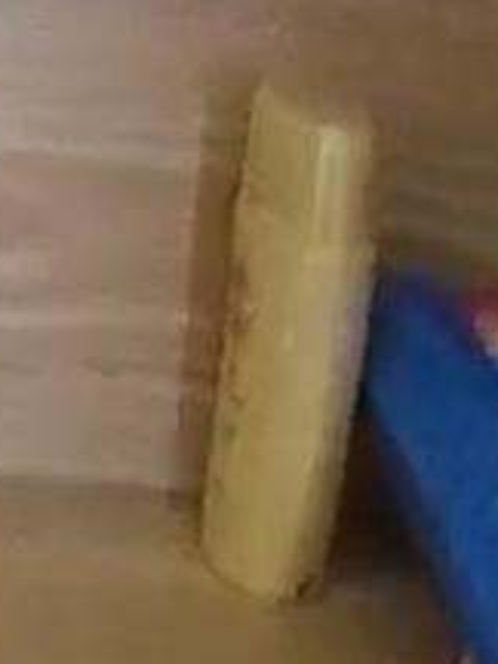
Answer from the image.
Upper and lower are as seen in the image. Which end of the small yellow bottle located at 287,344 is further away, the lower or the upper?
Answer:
lower
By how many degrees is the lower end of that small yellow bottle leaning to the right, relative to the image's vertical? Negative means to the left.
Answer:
-7
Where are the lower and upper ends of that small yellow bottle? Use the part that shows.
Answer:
251,599 and 312,88
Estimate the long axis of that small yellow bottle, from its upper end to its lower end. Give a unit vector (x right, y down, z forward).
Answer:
x=-0.14, y=0.93, z=0.35
